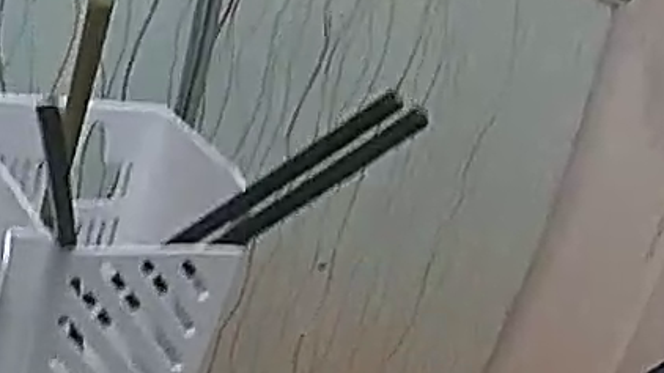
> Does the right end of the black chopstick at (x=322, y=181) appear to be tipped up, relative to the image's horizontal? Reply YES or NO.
YES
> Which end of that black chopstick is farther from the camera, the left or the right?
left
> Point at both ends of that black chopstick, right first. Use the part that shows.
(x=427, y=113) and (x=216, y=248)
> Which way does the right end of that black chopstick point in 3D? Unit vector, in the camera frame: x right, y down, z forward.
x=0.83, y=-0.51, z=-0.22
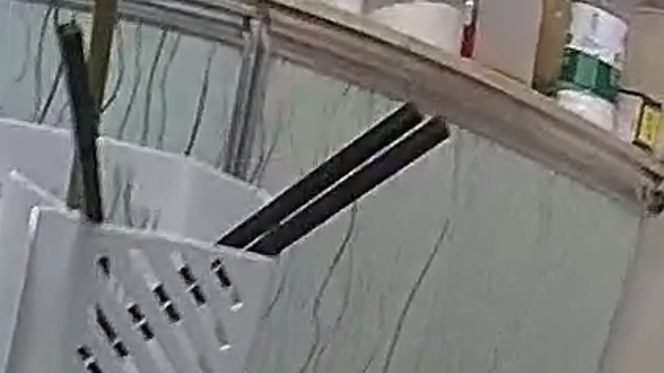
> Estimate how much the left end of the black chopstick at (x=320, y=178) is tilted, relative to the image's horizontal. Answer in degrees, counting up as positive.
-35
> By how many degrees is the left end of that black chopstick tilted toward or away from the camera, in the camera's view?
7° away
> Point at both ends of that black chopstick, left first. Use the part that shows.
(x=222, y=248) and (x=418, y=109)
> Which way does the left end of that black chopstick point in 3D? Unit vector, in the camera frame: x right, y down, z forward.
x=-0.81, y=0.58, z=0.12
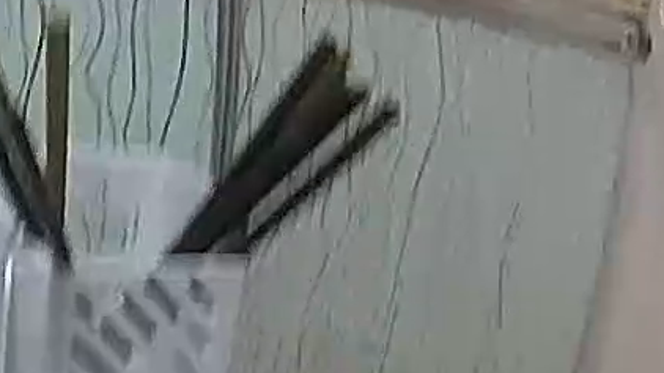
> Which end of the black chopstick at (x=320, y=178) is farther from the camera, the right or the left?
left
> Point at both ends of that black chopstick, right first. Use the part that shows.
(x=396, y=107) and (x=243, y=250)
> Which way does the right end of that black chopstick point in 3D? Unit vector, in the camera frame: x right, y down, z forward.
x=0.73, y=-0.65, z=-0.22
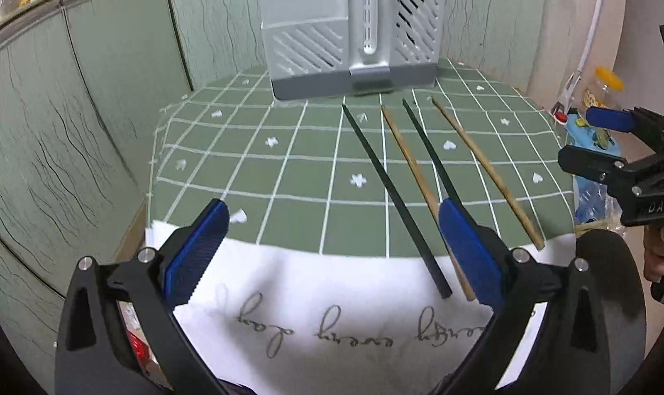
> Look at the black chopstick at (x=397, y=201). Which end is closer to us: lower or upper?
lower
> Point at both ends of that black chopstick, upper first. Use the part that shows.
(x=342, y=104) and (x=448, y=297)
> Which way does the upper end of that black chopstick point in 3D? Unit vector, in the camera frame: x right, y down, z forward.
x=-0.26, y=-0.77, z=0.59
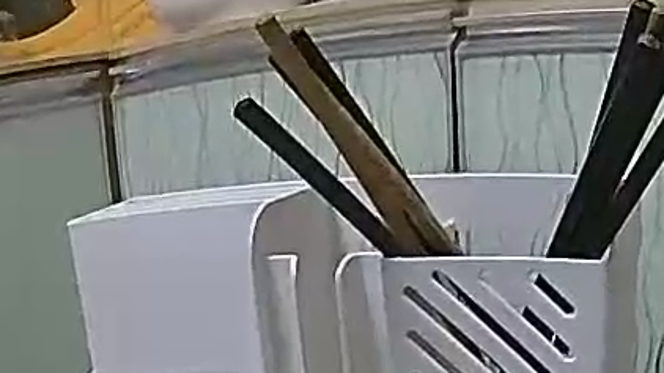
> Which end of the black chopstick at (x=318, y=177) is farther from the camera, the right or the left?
right
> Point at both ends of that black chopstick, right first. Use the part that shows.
(x=398, y=255) and (x=238, y=101)
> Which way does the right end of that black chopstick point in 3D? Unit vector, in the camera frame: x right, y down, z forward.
x=0.65, y=0.67, z=0.35
